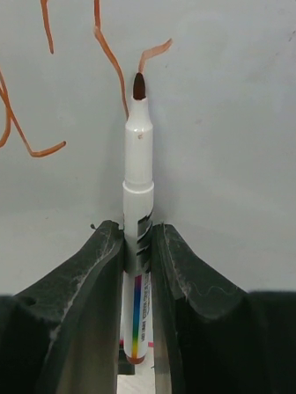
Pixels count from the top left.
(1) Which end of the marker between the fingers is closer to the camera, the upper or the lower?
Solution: upper
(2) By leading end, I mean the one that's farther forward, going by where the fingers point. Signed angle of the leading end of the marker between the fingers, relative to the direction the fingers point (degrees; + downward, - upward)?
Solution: -72
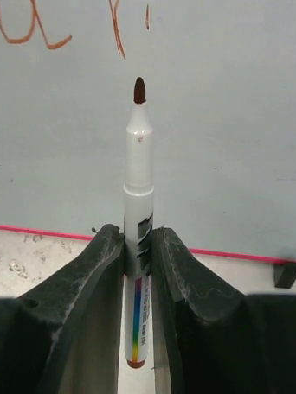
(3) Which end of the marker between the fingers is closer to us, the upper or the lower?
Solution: upper
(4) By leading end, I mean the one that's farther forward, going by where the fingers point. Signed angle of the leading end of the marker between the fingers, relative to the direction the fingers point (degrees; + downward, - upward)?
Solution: -65
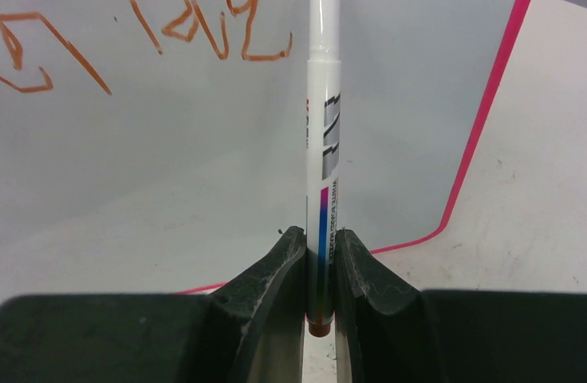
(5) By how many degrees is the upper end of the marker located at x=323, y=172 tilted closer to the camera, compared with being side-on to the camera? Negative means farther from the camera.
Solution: 10
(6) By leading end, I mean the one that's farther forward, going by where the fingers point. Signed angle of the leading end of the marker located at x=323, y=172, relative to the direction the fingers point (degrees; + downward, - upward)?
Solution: -51
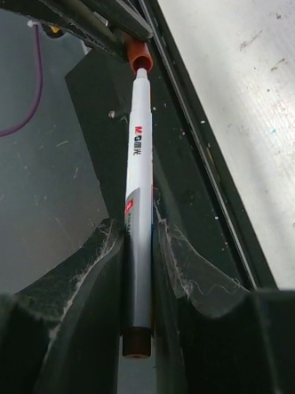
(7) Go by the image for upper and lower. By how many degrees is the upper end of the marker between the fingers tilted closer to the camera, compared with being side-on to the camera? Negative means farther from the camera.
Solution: -39
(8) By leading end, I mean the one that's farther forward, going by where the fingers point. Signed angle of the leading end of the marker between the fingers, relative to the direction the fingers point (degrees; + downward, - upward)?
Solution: -2
